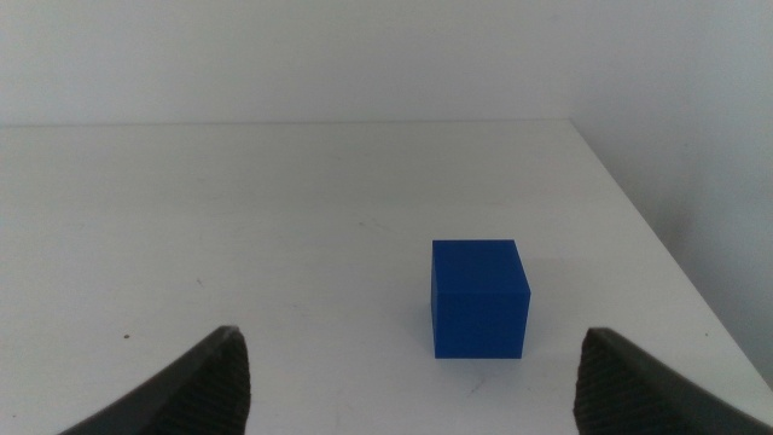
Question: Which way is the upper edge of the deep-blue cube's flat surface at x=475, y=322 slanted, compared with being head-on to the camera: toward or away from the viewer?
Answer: toward

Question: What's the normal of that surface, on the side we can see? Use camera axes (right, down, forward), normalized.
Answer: (-0.02, 0.55, -0.83)

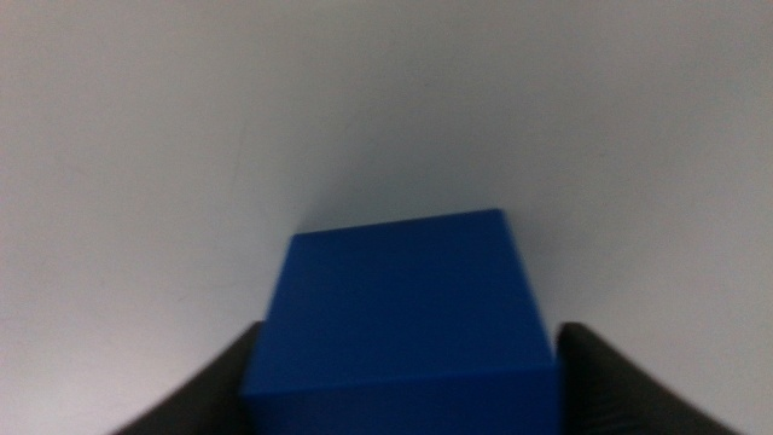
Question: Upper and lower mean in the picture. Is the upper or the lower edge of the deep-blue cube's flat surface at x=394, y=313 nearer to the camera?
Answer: lower

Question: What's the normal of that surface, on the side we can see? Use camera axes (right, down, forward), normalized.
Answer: (-0.11, -0.87, -0.48)

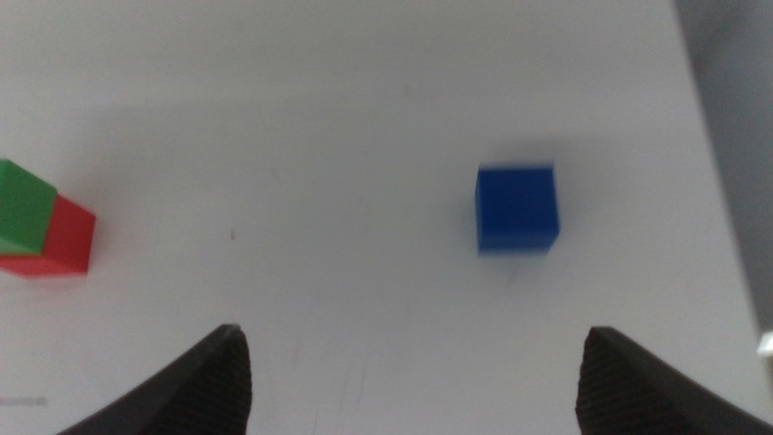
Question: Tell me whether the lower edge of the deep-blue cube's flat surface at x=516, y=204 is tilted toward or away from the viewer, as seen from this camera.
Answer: toward

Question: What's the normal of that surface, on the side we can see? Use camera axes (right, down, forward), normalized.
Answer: (-0.11, -0.34, -0.93)

